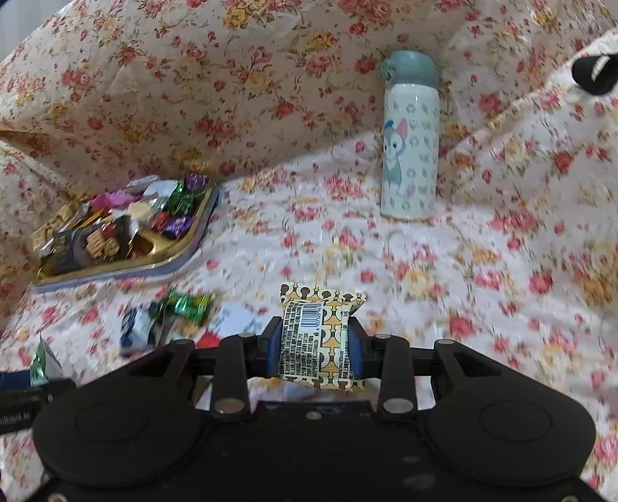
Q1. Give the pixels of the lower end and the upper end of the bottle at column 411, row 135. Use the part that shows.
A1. column 406, row 221 and column 411, row 50

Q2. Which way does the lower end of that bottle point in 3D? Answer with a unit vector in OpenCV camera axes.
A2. [0.01, 0.93, 0.36]

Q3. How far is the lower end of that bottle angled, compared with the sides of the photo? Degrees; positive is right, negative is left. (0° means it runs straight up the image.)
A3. -2

